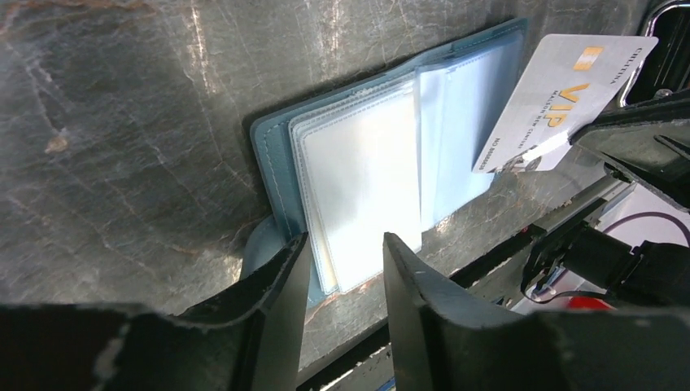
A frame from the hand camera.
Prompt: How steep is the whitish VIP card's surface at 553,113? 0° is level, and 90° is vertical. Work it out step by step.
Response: Normal (right, down, forward): x=0.07, y=0.82, z=-0.56
Up: x=0.60, y=0.44, z=-0.67
Result: 39 degrees

